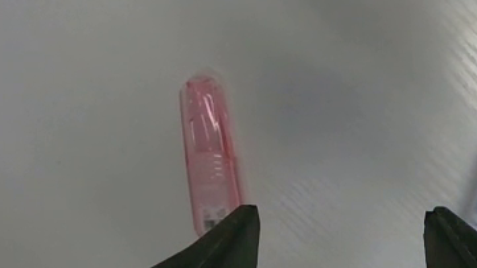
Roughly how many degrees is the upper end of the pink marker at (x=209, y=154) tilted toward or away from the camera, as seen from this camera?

toward by 5 deg

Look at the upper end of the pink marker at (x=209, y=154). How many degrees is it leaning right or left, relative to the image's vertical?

left by 7 deg

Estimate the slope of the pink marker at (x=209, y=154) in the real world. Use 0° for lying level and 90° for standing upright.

7 deg

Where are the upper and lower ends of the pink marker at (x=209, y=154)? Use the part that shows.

(x=199, y=75) and (x=219, y=232)

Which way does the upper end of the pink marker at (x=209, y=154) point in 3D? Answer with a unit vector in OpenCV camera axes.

[-0.12, -0.99, -0.05]

